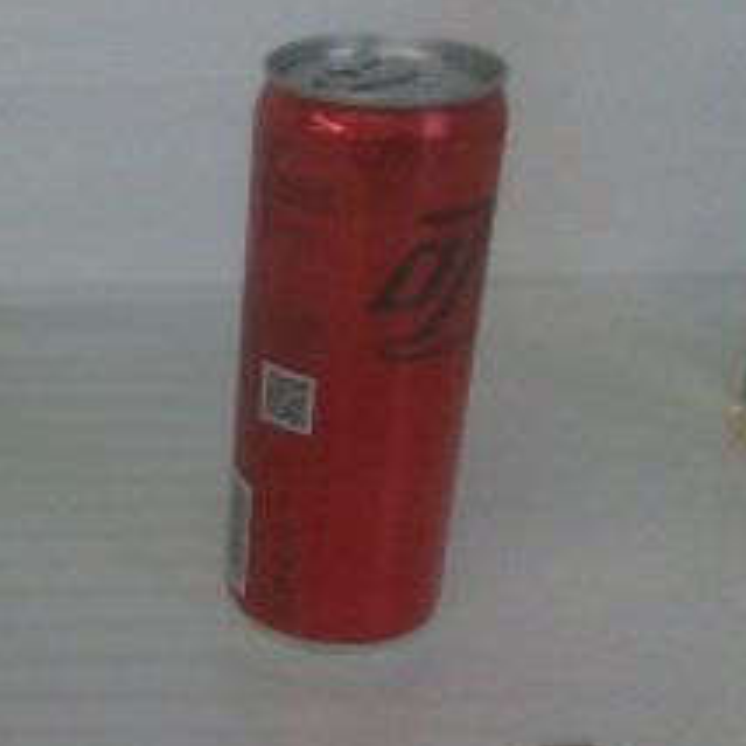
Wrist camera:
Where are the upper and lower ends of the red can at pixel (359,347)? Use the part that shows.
(381,36) and (339,645)
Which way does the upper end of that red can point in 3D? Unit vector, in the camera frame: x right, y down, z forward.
[0.05, -0.85, -0.52]
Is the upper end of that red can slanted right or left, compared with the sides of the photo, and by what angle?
4 degrees right
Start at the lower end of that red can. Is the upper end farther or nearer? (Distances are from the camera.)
nearer
